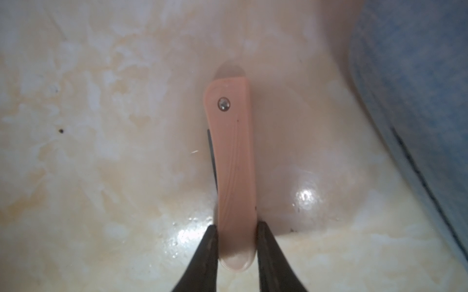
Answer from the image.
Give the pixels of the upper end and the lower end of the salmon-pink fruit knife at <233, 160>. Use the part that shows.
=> <225, 61> and <242, 271>
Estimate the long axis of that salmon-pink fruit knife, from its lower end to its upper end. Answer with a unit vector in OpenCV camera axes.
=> [-0.08, -0.98, -0.15]
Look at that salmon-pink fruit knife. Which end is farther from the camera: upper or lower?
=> The lower end.
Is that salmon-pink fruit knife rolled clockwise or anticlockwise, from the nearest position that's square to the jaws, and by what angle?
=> 5° anticlockwise.
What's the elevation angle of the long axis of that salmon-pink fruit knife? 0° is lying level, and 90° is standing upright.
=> 4°.
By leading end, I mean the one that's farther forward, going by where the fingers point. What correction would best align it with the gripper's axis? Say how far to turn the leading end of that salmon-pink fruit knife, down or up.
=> Turn it 72° down.
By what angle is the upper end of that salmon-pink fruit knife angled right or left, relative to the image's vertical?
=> 5° left.
